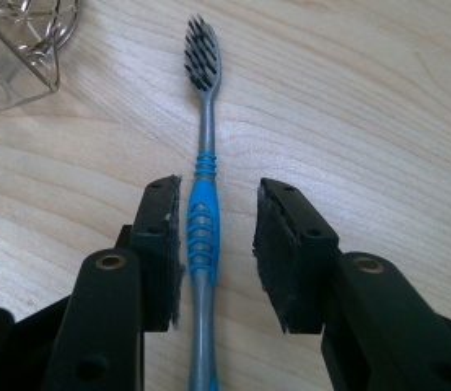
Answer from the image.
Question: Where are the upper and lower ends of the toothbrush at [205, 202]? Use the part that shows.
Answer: [208, 17] and [201, 390]

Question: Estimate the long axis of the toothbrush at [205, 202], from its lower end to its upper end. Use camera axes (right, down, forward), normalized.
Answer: [0.00, -0.97, 0.24]

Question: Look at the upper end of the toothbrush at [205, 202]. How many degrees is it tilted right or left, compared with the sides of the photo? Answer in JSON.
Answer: {"direction": "right", "degrees": 1}

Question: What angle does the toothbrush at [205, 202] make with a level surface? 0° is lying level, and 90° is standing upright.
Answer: 3 degrees.

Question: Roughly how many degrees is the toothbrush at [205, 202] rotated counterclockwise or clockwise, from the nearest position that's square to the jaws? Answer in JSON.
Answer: {"direction": "clockwise", "degrees": 2}

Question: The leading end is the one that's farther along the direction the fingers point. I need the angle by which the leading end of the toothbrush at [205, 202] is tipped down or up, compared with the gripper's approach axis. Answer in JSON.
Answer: {"direction": "up", "degrees": 59}

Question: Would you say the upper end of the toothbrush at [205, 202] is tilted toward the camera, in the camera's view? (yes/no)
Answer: No.

